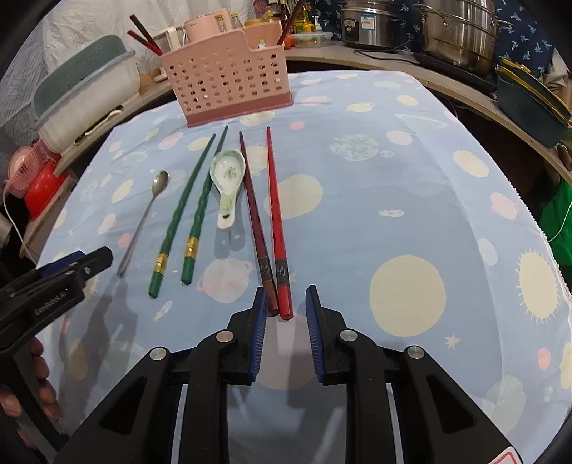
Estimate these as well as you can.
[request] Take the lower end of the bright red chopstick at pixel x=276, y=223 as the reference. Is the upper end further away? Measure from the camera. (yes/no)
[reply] yes
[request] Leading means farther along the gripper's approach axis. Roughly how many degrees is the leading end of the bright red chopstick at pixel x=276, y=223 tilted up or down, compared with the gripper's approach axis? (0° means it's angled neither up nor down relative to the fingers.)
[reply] 39° up
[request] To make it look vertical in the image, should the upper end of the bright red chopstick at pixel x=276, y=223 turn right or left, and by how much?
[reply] turn it 5° right
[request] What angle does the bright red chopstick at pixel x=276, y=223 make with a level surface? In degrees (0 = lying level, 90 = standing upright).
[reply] 1°
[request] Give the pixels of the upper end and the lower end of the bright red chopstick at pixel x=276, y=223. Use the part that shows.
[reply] x=268, y=126 and x=286, y=319
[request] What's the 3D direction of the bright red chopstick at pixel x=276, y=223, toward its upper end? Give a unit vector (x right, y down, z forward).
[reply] x=-0.10, y=-0.78, z=0.61
